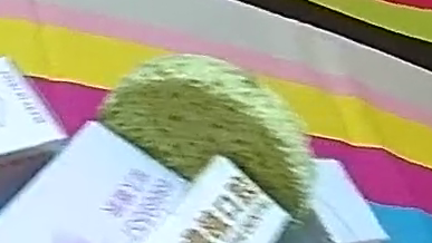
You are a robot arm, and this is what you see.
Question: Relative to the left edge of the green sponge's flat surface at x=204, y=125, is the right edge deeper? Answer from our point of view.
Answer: no

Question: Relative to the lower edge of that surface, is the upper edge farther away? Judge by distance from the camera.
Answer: no

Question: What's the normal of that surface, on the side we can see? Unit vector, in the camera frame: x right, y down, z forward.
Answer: x=-0.35, y=0.51, z=-0.78

